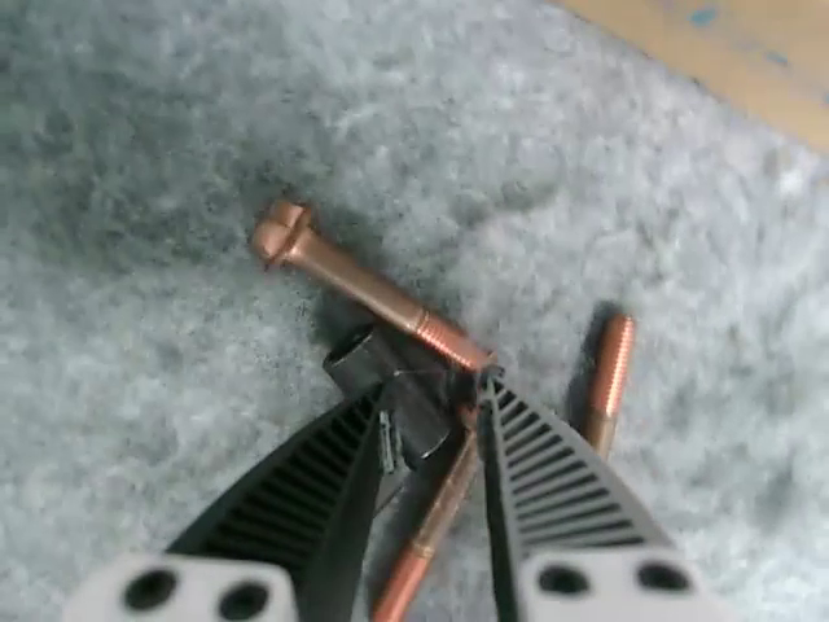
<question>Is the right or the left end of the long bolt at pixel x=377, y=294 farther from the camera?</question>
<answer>Right.</answer>
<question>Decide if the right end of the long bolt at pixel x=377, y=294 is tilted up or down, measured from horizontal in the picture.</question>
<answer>Down.</answer>
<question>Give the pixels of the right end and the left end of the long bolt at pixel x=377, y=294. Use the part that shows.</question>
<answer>x=488, y=368 and x=262, y=218</answer>
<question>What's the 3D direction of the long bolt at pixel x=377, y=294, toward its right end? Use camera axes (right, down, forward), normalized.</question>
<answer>[0.79, 0.53, 0.31]</answer>
